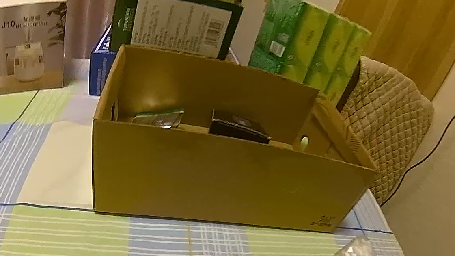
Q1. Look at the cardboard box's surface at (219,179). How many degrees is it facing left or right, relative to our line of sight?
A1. Right by 10°.

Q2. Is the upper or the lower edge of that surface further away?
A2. Lower.

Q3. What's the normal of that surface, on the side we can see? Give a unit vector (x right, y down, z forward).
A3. x=0.15, y=0.57, z=-0.81

